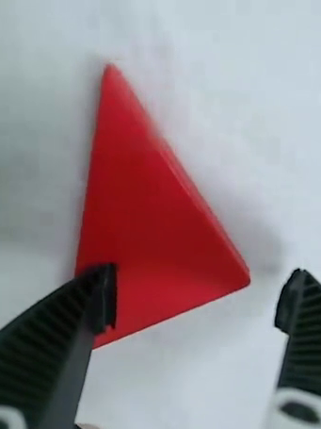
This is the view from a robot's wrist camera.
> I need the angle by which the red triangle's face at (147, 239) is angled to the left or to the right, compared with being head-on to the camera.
to the left by 7 degrees
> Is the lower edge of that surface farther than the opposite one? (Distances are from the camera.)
yes
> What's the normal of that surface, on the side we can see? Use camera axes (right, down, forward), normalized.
x=-0.08, y=0.49, z=-0.87
